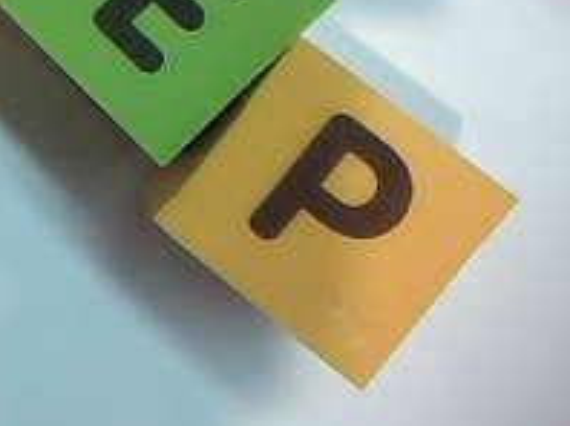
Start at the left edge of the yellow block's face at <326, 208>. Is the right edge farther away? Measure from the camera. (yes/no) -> Yes
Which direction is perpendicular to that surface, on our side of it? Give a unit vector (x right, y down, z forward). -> x=0.14, y=0.15, z=-0.98
